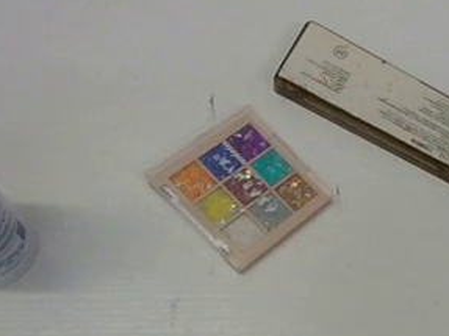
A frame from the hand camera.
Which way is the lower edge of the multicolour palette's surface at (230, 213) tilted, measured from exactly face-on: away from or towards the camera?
towards

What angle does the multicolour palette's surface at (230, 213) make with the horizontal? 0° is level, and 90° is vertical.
1°

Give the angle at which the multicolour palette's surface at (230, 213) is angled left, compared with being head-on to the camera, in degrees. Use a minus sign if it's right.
0

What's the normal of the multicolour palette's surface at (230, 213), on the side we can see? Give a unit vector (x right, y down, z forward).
(0.00, -0.42, -0.91)

